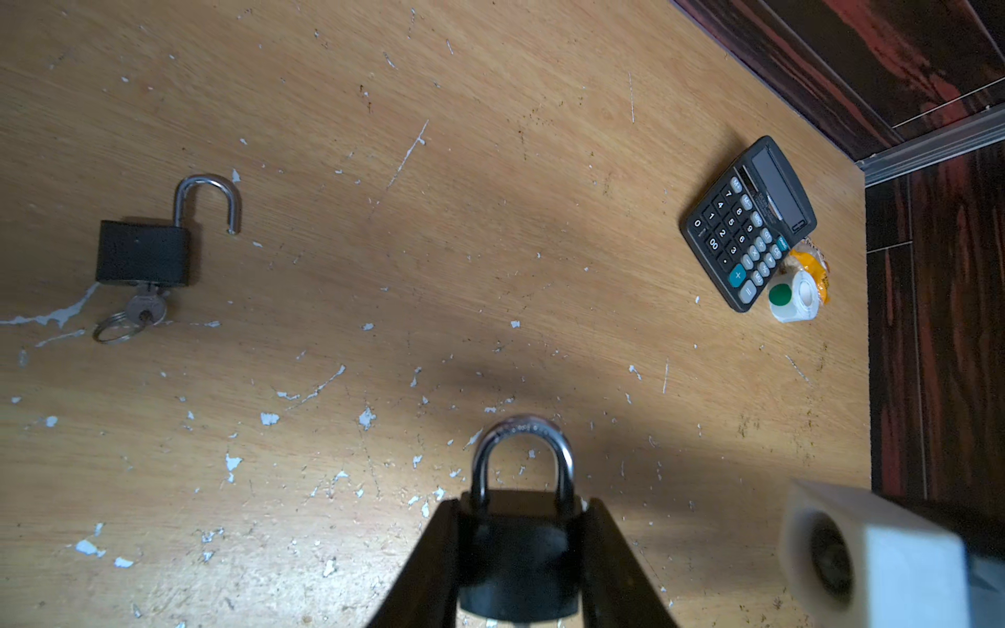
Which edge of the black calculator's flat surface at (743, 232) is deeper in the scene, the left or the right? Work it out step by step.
Normal (right, down, forward): x=0.27, y=-0.03, z=-0.96
Result: right
